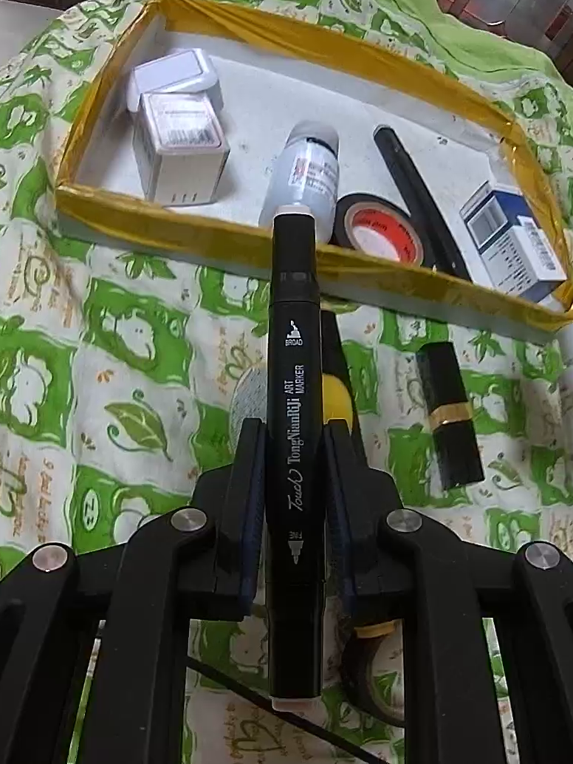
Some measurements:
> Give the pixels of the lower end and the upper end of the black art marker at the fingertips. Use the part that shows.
(295, 698) and (293, 208)
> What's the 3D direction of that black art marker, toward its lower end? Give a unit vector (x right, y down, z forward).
(0.00, 0.96, -0.29)
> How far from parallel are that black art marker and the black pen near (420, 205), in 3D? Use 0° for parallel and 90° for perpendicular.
13°
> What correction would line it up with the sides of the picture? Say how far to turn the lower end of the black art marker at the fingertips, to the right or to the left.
0°
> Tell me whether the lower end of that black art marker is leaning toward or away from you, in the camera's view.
toward me
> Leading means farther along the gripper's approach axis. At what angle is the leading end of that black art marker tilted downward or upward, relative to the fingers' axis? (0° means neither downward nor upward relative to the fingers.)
upward by 49°
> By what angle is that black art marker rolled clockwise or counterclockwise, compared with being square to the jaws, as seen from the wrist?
0°
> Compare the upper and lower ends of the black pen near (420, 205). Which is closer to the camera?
the lower end
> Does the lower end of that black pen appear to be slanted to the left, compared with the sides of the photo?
no
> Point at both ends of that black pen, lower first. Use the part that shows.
(457, 285) and (380, 126)
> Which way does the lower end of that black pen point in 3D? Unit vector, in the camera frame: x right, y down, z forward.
(0.22, 0.93, -0.28)
